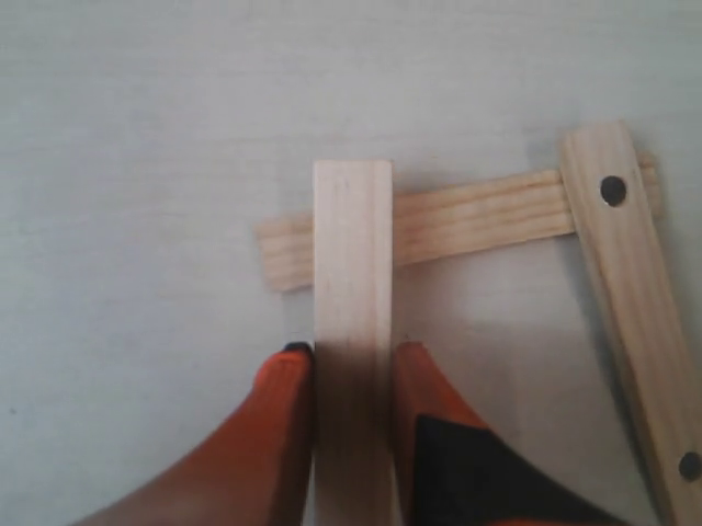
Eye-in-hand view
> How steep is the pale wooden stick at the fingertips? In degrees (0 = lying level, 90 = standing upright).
3°
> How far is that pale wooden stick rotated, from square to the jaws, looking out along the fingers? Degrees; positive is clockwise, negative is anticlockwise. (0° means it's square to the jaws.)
0
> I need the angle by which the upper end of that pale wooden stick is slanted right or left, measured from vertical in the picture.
0°
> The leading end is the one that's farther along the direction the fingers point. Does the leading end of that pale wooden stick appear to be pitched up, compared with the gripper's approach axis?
yes
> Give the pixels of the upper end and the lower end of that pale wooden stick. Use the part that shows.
column 353, row 161 and column 353, row 525
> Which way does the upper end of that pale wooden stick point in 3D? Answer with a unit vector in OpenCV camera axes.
x=0.00, y=-1.00, z=0.00
